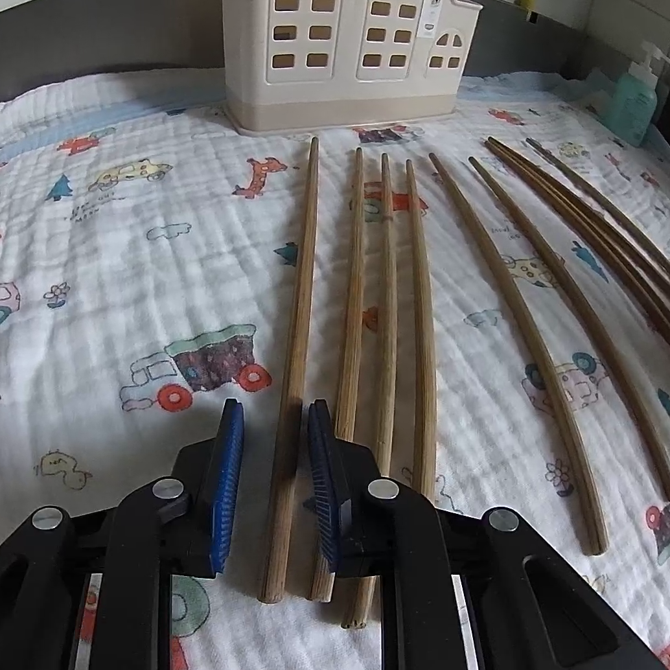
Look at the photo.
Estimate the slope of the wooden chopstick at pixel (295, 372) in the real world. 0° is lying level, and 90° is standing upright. 1 deg
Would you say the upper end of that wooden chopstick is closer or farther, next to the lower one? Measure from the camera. farther
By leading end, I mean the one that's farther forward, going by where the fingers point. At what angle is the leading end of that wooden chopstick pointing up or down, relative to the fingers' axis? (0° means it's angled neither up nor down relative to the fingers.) 38 deg up
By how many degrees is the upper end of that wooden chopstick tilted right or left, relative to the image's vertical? 6 deg right
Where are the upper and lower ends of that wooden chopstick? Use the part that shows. (316, 137) and (267, 603)
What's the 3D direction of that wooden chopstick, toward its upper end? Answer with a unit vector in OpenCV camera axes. [0.03, -0.83, 0.56]
